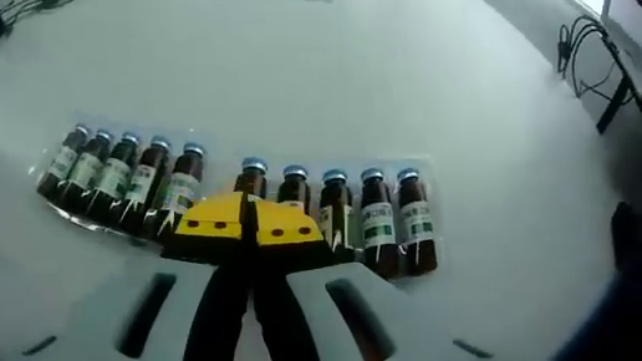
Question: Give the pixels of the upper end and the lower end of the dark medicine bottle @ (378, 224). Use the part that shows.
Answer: (372, 167) and (381, 280)

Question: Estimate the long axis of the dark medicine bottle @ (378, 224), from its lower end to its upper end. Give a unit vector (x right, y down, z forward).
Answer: (0.01, -0.81, 0.59)

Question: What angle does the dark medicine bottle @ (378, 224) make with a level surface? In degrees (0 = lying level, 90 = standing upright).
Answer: 6°

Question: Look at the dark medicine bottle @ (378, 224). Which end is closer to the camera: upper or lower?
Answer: lower

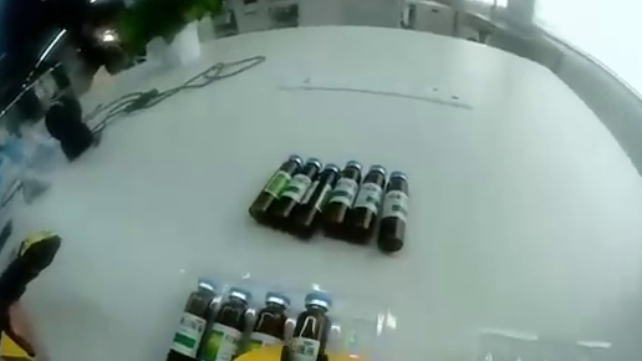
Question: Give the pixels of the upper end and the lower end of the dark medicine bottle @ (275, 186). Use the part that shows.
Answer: (297, 156) and (252, 218)

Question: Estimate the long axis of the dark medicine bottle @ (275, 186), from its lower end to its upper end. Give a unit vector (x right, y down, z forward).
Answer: (0.41, -0.67, 0.62)

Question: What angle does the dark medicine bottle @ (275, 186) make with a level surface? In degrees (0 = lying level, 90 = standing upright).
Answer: 2°

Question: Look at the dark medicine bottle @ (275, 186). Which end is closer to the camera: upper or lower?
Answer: lower

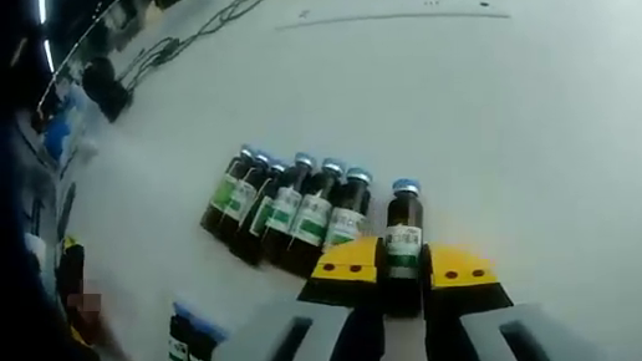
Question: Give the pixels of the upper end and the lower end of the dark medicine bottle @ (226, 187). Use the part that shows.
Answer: (251, 147) and (205, 229)

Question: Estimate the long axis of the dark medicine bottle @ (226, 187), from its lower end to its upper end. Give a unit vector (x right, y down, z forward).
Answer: (0.45, -0.85, 0.27)

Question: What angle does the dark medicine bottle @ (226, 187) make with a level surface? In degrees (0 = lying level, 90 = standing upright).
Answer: 1°

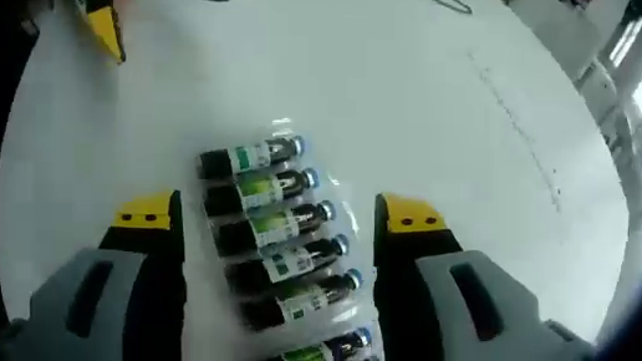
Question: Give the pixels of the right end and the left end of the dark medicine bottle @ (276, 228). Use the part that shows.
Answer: (334, 208) and (216, 242)

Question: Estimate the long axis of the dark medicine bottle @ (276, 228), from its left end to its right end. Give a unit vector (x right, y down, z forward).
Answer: (0.87, -0.28, 0.40)

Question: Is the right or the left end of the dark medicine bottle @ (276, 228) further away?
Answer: right

